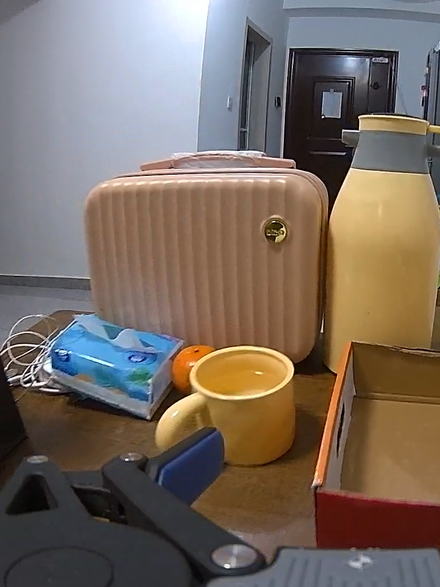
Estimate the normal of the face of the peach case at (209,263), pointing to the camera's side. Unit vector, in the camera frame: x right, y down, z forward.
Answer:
x=-0.30, y=0.32, z=-0.90
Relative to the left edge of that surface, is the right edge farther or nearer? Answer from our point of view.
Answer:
nearer
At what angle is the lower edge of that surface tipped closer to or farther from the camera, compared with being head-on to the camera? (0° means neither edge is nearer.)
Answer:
farther from the camera by 16°
